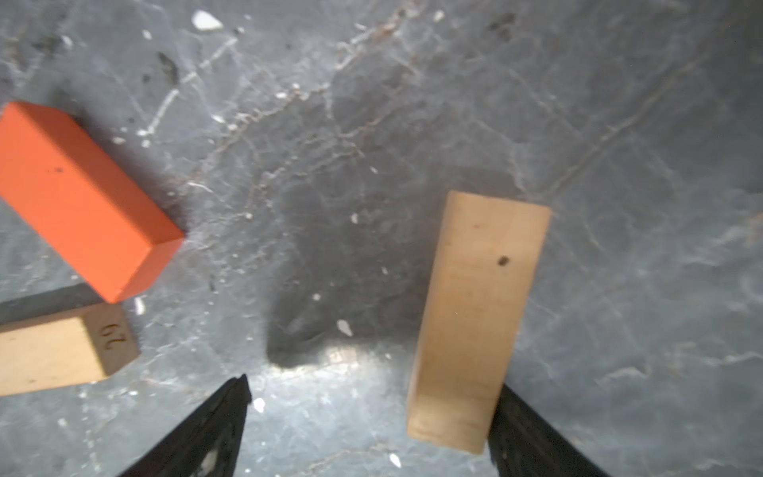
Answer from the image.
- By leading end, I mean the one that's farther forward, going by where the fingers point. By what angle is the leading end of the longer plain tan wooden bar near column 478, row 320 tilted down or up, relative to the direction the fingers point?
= up by 75°
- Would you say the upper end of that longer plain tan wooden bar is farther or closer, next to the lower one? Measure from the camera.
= closer
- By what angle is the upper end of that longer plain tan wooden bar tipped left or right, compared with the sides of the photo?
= right by 16°
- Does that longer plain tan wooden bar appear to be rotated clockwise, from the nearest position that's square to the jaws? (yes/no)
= yes
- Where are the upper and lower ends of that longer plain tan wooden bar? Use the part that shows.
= column 513, row 199 and column 438, row 455
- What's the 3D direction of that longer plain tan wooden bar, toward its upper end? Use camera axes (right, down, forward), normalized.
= [0.21, -0.96, -0.18]
